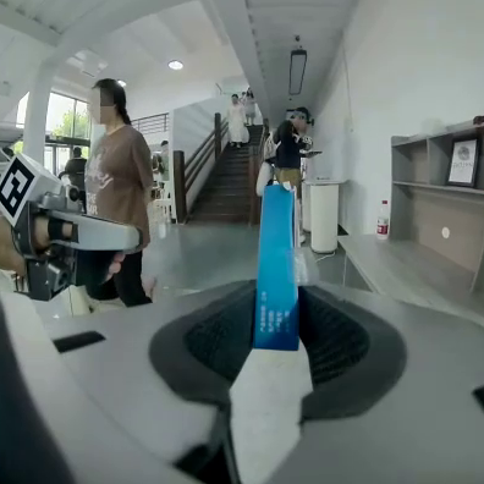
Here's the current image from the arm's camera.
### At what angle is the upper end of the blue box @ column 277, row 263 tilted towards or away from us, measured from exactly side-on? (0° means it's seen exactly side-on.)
Away by 11 degrees.

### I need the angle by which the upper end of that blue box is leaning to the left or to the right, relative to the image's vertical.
Right by 1 degree.

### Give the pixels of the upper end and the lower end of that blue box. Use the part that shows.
column 279, row 182 and column 275, row 351

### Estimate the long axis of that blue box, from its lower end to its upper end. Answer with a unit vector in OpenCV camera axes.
x=0.10, y=-0.96, z=0.26

